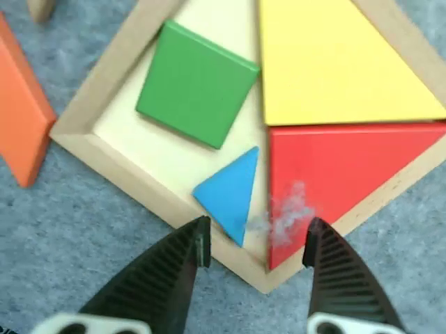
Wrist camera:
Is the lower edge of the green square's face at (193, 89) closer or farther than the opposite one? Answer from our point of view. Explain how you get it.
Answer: Normal (right, down, forward): [-0.07, 0.41, -0.91]
Result: Farther
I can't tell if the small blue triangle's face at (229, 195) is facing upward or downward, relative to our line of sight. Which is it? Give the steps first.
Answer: Normal (right, down, forward): [-0.04, 0.38, -0.92]
Result: Downward
